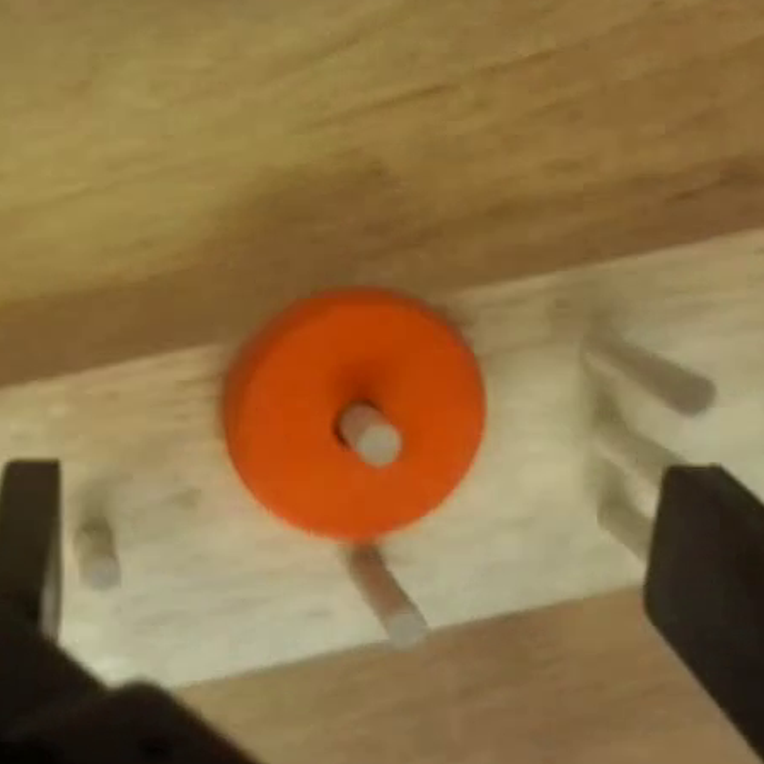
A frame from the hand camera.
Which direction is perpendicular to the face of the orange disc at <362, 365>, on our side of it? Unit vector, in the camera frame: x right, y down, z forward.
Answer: x=0.27, y=0.27, z=-0.92
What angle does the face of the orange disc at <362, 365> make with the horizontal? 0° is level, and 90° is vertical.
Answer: 1°
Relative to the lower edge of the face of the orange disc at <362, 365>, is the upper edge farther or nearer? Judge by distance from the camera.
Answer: nearer
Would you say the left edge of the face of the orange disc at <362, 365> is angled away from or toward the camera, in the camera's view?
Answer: toward the camera
